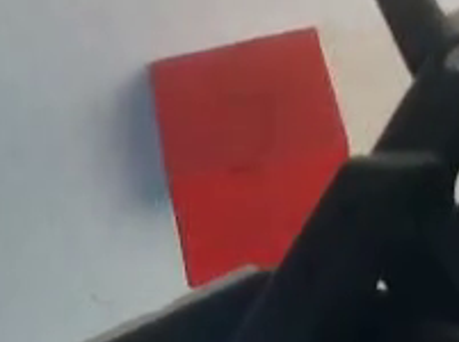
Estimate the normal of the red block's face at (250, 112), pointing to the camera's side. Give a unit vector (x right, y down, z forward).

(-0.12, -0.67, -0.73)

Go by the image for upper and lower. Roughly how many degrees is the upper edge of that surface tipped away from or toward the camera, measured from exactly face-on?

45° away

